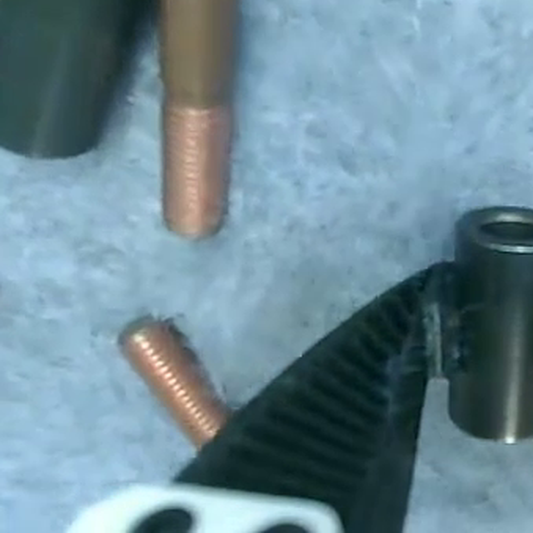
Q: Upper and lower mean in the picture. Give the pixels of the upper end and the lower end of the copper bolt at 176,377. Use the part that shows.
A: 136,320 and 216,435
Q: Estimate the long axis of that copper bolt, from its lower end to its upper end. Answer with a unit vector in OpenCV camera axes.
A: x=-0.47, y=-0.82, z=-0.33
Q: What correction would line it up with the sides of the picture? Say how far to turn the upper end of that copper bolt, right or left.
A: Turn it 35 degrees right.
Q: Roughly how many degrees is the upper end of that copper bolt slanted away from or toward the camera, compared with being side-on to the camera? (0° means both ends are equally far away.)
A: 23 degrees toward.
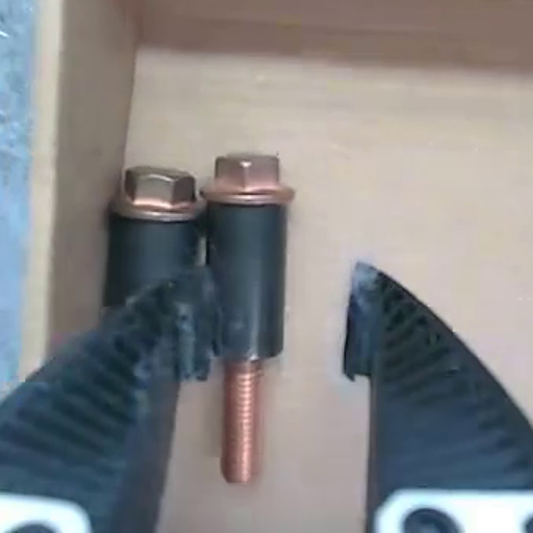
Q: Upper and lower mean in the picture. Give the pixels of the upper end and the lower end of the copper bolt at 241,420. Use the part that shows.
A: 241,360 and 240,483
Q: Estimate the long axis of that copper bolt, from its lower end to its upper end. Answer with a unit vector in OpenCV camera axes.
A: x=0.01, y=-0.96, z=-0.29
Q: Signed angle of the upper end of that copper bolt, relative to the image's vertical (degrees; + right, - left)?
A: 0
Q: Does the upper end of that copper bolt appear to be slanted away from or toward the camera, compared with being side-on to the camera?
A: Toward.
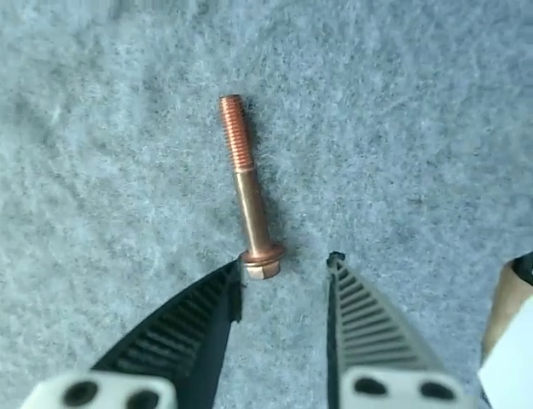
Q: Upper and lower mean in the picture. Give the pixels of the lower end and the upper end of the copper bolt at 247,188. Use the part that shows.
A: 268,278 and 227,95
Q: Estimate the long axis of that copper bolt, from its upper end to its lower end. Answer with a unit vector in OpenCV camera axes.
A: x=0.20, y=0.95, z=0.25
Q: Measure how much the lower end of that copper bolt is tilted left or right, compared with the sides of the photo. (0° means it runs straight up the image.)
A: 13 degrees right.
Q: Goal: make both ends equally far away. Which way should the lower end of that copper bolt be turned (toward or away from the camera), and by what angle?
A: Turn it 12 degrees toward the camera.
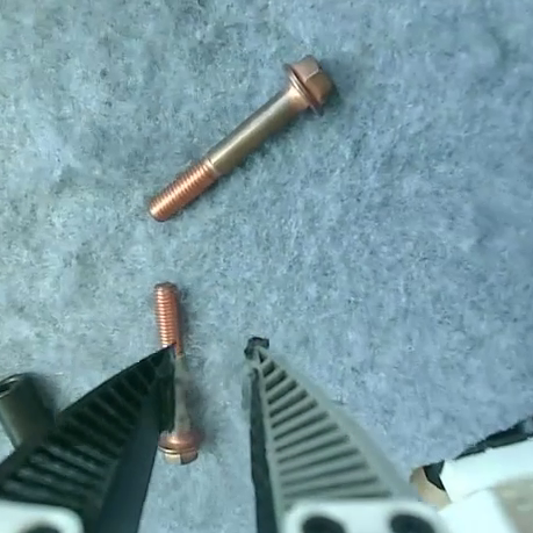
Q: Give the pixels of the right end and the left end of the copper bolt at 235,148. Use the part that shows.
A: 326,73 and 152,216
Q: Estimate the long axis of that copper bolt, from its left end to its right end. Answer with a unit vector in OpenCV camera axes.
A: x=0.79, y=-0.55, z=-0.26
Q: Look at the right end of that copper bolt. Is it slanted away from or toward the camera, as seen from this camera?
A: Toward.
